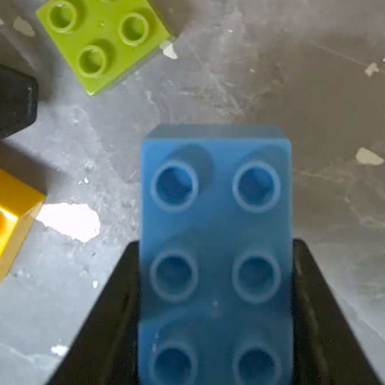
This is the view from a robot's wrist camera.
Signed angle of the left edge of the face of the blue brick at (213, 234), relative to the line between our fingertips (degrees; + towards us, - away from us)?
1
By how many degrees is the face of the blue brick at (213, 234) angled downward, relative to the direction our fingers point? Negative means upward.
-33
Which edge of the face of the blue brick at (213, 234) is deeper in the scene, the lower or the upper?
the lower edge
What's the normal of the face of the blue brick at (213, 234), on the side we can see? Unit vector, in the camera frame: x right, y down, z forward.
x=-0.02, y=0.24, z=-0.97
